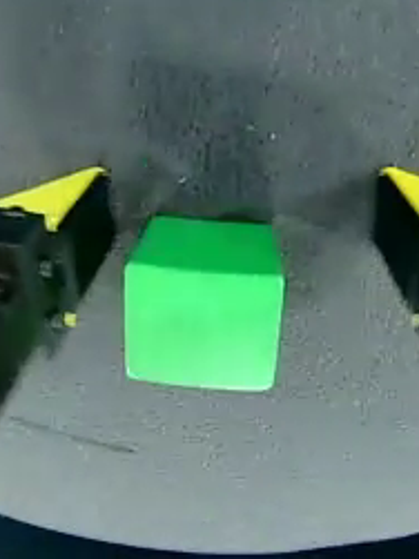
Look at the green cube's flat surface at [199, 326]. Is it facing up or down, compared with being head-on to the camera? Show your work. Normal (right, down, forward): [-0.06, 0.41, -0.91]
Result: down
